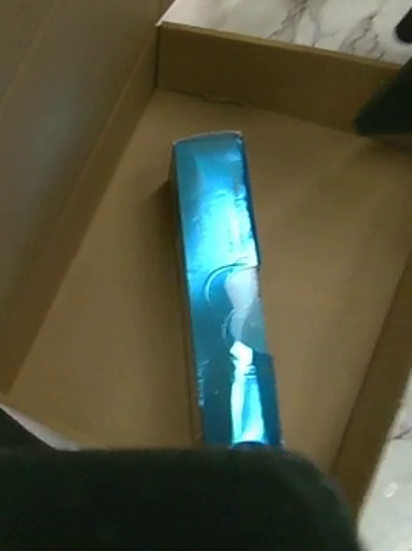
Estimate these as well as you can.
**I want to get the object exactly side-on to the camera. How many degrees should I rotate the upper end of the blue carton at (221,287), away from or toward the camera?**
turn it 19° toward the camera

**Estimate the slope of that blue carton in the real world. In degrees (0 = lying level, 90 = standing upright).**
1°

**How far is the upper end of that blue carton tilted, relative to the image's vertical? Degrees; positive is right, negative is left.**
-6

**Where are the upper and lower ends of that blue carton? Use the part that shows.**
(206,134) and (237,446)

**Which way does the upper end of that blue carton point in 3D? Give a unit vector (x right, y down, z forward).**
[-0.08, -0.94, 0.33]

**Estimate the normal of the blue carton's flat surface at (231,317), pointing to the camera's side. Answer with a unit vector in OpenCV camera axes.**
[0.13, -0.34, -0.93]

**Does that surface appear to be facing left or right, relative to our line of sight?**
right

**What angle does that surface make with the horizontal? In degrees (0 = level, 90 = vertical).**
1°

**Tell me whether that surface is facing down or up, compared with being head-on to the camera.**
up

